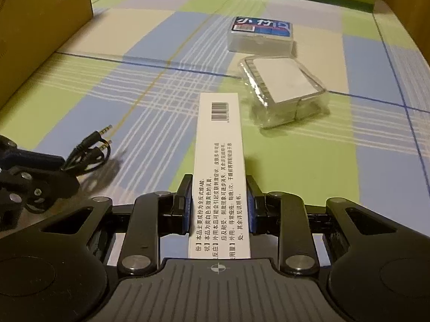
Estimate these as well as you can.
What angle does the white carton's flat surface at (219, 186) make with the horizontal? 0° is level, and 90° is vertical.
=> 1°.
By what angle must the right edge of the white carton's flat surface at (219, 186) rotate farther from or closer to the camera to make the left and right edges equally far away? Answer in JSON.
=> {"turn": "farther", "degrees": 1}
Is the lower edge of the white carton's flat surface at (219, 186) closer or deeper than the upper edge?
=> Closer.
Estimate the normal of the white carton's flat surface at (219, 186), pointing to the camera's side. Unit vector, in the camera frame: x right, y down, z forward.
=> (-0.02, -0.63, -0.77)
